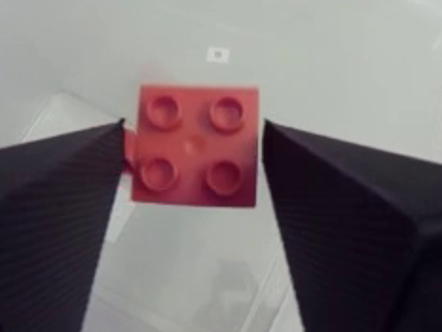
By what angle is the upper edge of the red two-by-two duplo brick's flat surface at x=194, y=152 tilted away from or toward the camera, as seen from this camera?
Away by 1°
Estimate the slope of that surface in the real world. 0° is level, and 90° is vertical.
21°
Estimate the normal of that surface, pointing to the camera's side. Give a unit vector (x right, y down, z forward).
[0.01, 0.01, -1.00]
